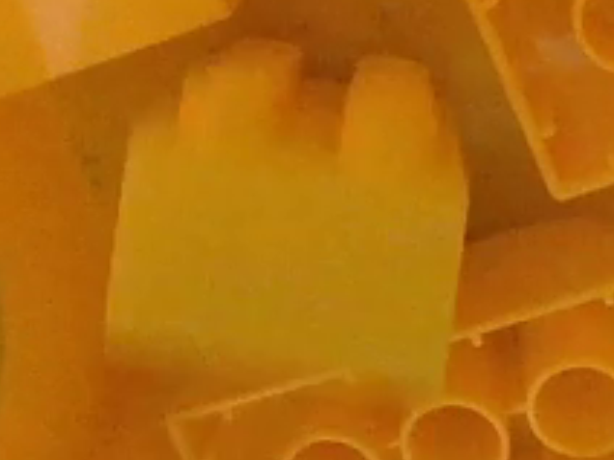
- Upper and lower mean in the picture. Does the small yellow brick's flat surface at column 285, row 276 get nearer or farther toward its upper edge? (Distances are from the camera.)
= nearer
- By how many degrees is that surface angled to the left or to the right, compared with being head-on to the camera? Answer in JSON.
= {"direction": "left", "degrees": 4}
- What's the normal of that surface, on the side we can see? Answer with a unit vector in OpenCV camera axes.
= x=-0.04, y=0.39, z=-0.92
